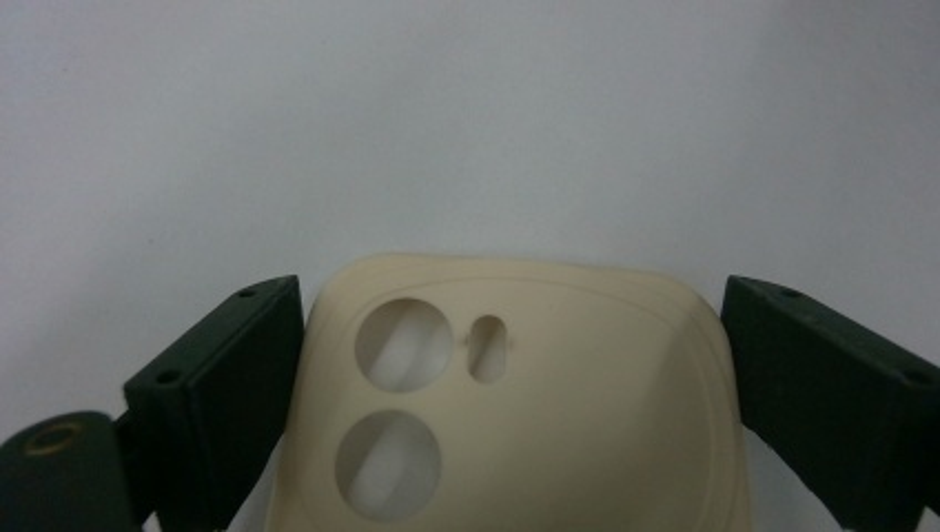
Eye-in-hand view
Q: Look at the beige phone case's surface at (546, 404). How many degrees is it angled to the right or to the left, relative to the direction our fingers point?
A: 0 deg
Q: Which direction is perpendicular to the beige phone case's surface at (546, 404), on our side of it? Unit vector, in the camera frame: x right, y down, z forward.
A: [0.00, -0.34, -0.94]
